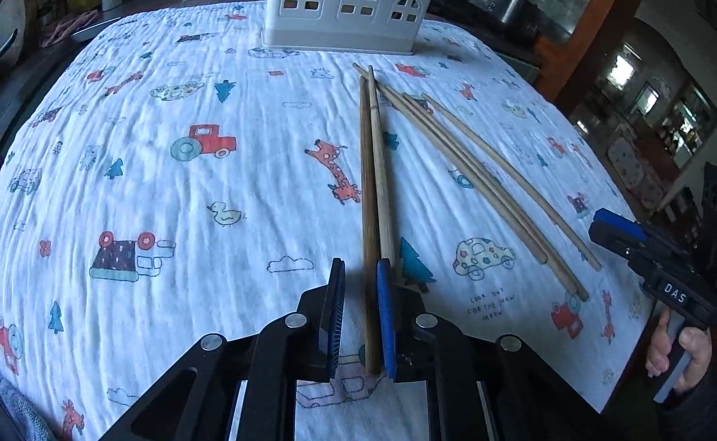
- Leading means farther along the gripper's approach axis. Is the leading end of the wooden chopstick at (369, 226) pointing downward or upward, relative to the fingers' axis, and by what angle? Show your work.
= Ends: upper (363, 76); lower (373, 375)
Axis, lower to upper (right, down, forward): (-0.01, -0.85, 0.52)
Fingers: (0.00, -0.34, 0.94)
Result: 38° up
